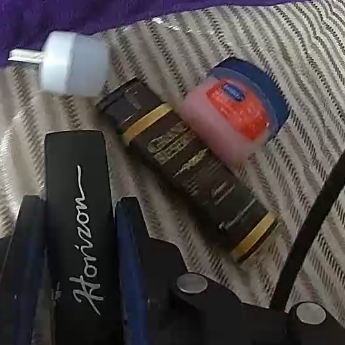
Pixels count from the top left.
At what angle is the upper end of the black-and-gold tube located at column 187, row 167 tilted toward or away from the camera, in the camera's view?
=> Away by 5 degrees.
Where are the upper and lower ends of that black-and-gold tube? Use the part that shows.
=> column 112, row 87 and column 260, row 247
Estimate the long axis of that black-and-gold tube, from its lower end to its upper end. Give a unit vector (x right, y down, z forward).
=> x=-0.67, y=-0.73, z=0.10
